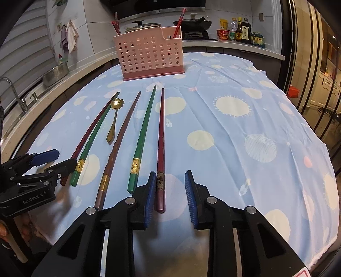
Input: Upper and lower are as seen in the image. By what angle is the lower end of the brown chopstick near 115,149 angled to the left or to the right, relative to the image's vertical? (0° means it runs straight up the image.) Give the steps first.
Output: Ends: lower 98,209; upper 140,91
Result: left by 20°
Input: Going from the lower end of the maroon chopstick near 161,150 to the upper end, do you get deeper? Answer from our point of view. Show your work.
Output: Ends: upper 163,88; lower 160,213
Axis, lower to upper (right, down, forward): (-0.03, -0.70, 0.71)
Result: yes
